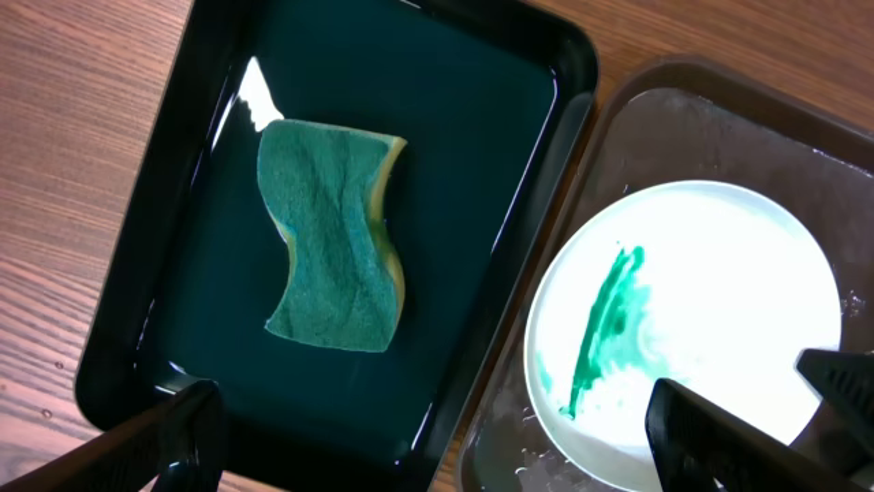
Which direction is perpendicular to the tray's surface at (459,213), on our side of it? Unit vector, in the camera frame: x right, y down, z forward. x=0.05, y=0.12, z=-0.99
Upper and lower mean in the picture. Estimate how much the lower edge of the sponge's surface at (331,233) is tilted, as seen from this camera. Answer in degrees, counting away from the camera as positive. 6
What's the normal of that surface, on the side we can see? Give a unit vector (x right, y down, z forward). x=0.05, y=0.13, z=-0.99
